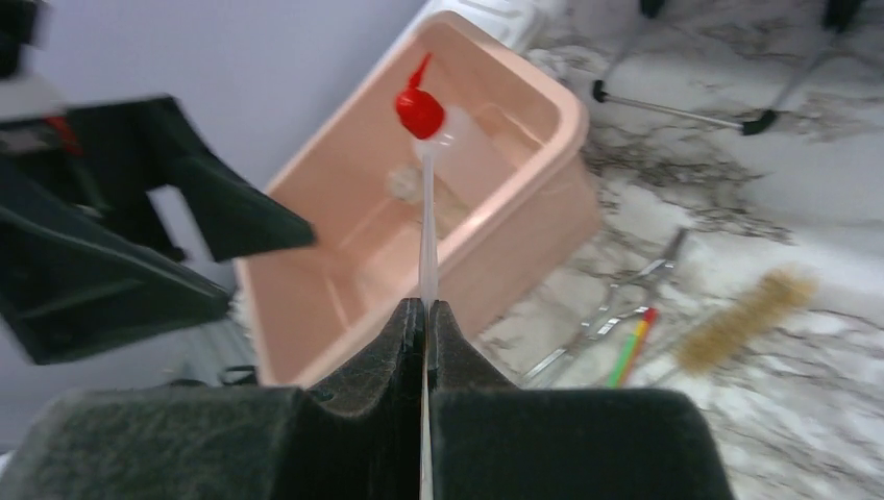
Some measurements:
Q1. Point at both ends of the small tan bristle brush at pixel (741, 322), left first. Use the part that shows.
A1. (680, 365) and (809, 274)

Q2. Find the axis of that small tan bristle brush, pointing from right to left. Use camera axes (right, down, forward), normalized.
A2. x=-0.74, y=0.64, z=0.20

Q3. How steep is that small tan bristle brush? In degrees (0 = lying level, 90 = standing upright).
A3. 0 deg

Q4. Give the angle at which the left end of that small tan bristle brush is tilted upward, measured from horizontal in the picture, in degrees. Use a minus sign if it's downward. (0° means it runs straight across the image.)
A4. -35

